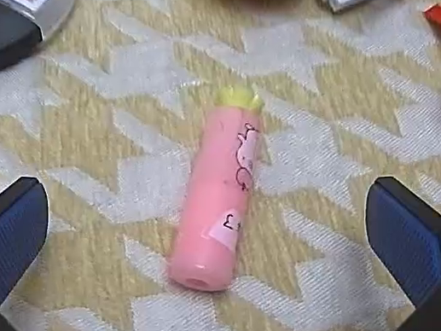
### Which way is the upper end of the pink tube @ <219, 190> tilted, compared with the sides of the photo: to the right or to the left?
to the right

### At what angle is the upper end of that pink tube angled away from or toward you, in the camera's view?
26° away from me

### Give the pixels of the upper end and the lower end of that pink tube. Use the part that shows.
<243, 89> and <195, 291>

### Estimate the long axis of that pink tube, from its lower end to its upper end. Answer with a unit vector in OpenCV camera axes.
[0.20, -0.86, 0.47]

